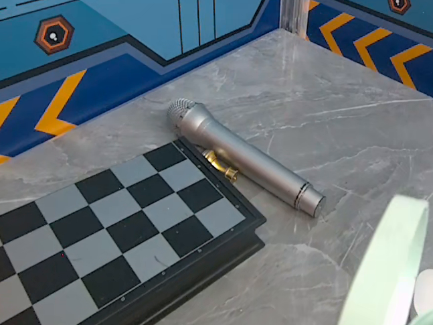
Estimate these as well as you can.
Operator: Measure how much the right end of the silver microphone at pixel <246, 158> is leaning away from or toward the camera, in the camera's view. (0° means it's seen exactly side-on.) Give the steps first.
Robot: Ends: right <320, 208>; left <169, 105>
Axis, left to right (right, down, forward): [0.73, 0.50, -0.47]
Result: 26° toward
